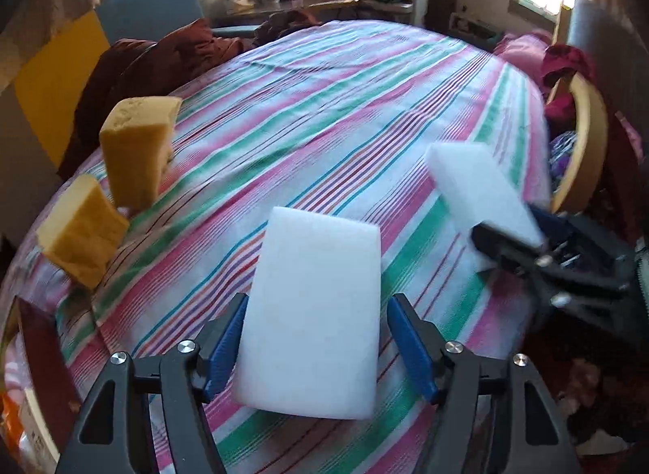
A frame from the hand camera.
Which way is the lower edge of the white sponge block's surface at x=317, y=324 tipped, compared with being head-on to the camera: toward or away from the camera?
toward the camera
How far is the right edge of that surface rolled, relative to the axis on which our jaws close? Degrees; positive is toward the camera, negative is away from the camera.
-7
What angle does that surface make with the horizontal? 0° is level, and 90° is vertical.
11°
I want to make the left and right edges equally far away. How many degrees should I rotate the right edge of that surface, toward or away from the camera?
turn it toward the camera by 8°
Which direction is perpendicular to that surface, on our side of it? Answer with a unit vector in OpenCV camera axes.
x=0.15, y=-0.52, z=-0.84
